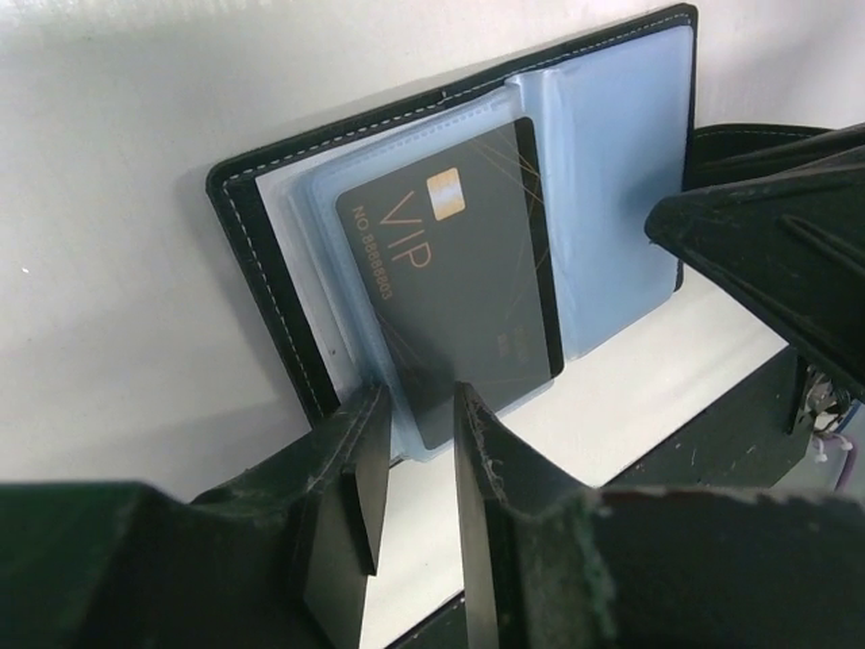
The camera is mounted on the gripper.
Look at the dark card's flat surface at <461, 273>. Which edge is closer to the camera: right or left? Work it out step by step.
Normal (right, down, forward): (0.52, 0.37, -0.77)
Result: Left
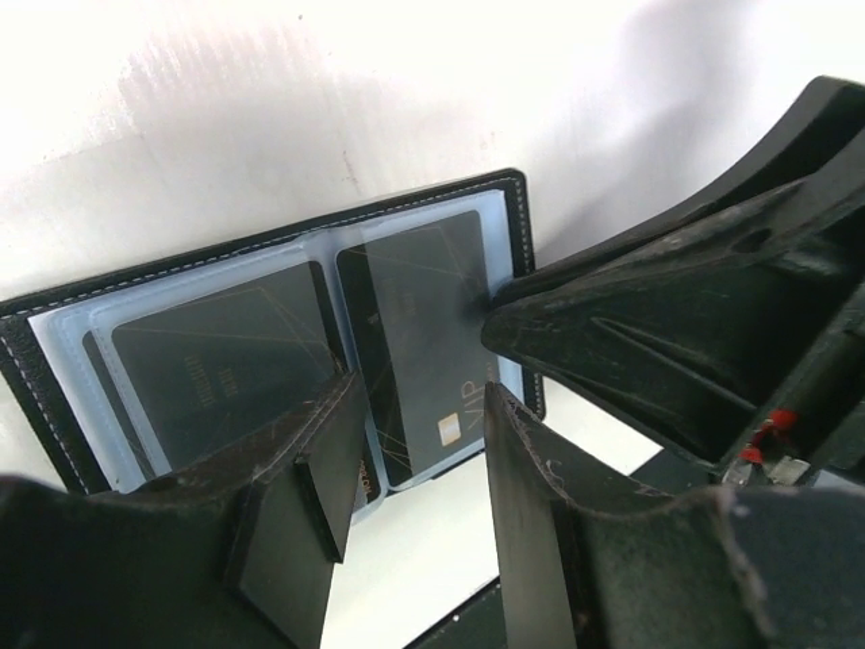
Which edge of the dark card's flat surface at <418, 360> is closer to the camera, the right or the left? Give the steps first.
Normal (right, down, forward): (0.52, 0.25, -0.82)
Result: Left
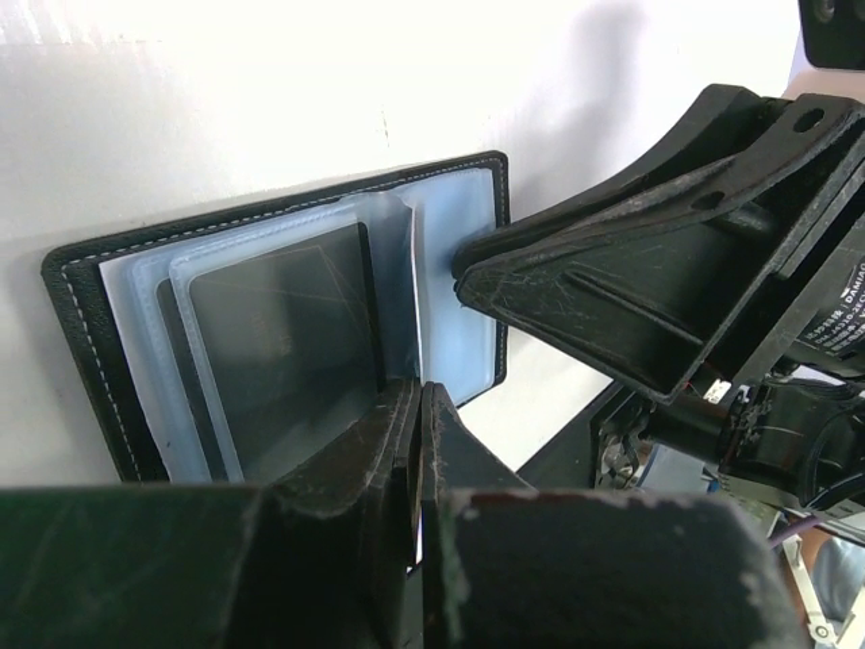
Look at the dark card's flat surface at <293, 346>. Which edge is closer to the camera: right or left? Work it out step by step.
Normal (right, down, forward): (0.75, 0.27, -0.61)
Result: Left
